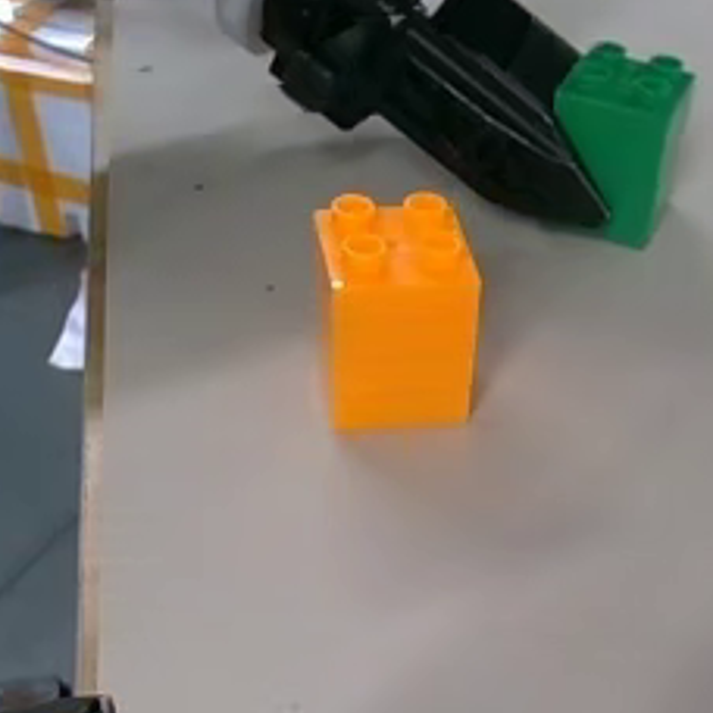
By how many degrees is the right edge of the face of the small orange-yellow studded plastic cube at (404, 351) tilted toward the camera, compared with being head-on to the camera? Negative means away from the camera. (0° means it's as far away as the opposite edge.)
-8
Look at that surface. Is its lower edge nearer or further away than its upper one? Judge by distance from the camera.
Further away
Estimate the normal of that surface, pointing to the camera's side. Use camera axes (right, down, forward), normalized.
x=0.09, y=0.55, z=-0.83
